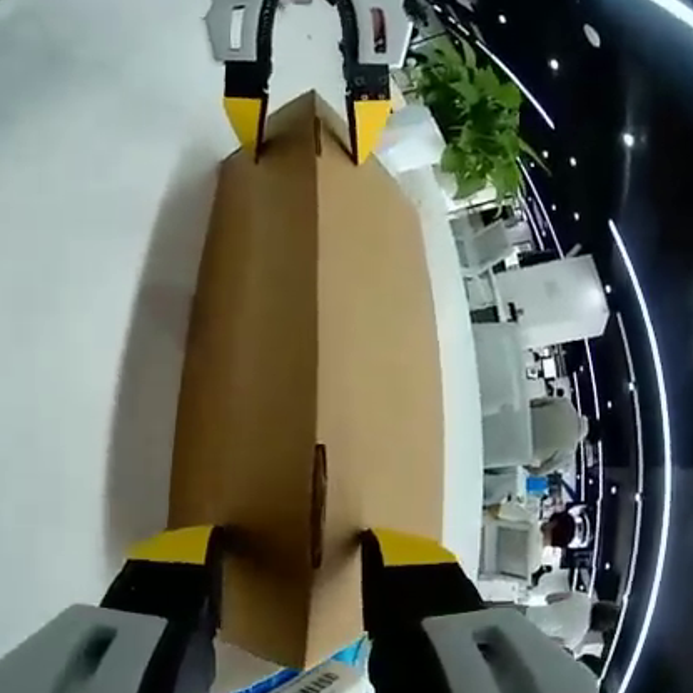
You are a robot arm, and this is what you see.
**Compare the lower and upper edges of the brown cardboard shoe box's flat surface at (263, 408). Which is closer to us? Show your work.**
Normal (right, down, forward): [-0.55, -0.32, -0.77]
Result: lower

